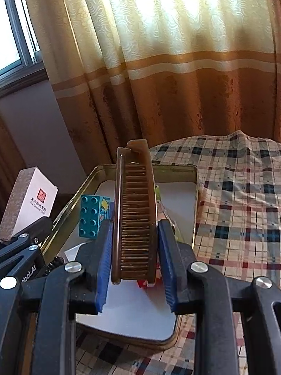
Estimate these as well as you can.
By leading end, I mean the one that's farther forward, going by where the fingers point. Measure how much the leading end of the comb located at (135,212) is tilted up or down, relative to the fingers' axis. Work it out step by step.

Ends: upper (135,139); lower (134,285)
Axis, lower to upper (right, down, forward): x=-0.01, y=-0.88, z=0.48
Fingers: x=-0.03, y=-0.33, z=0.94
Result: Up by 42°

